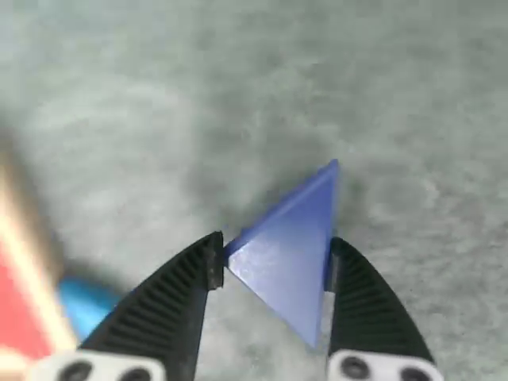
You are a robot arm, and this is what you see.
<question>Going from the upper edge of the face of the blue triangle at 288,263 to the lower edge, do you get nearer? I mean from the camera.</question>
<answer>no</answer>
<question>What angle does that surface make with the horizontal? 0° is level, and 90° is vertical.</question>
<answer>5°</answer>
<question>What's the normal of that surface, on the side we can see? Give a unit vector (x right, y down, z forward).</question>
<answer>[-0.05, 0.30, -0.95]</answer>
